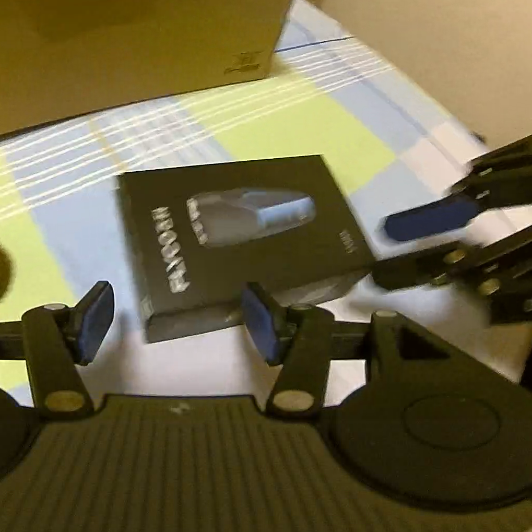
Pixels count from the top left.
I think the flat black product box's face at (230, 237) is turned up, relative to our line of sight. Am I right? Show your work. Normal (right, down, forward): [0.34, -0.40, -0.85]
Result: yes
